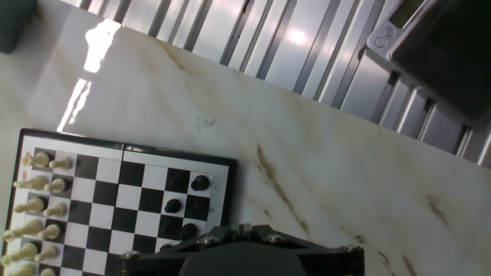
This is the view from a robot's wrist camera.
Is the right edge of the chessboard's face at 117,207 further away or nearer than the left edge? Nearer
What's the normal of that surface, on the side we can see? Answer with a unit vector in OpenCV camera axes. x=-0.09, y=0.00, z=-1.00
